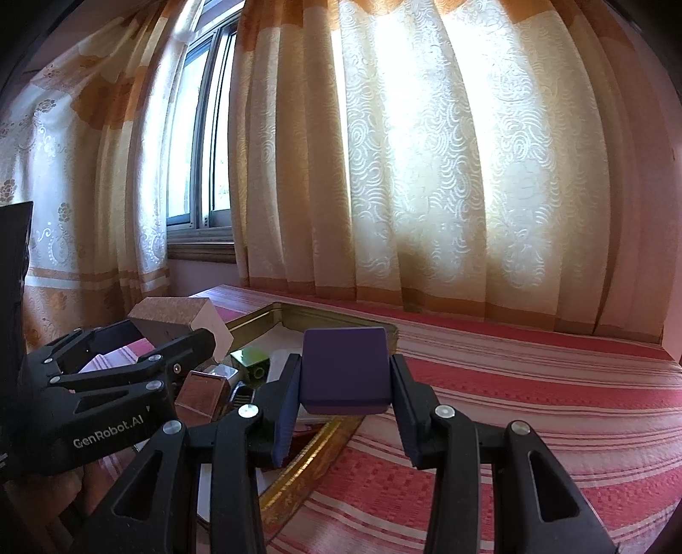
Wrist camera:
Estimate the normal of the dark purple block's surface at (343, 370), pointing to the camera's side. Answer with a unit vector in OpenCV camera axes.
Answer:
x=-0.03, y=-0.71, z=-0.70
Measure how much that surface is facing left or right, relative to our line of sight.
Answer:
2 deg left
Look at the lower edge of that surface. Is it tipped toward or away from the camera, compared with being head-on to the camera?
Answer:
toward the camera
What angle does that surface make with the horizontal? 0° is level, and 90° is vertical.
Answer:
31 deg
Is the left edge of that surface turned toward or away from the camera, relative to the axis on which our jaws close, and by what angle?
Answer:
2 deg away from the camera
